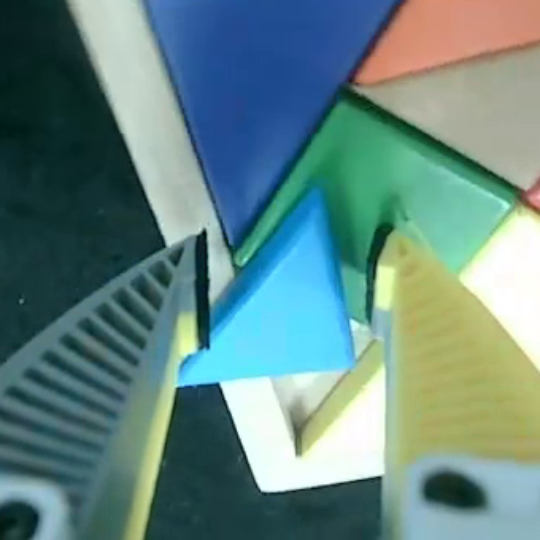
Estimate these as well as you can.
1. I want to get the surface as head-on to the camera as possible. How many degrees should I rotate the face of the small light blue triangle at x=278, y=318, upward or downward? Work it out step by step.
Normal (right, down, forward): (0.01, 0.59, -0.81)
Result: Turn it up by 40 degrees.
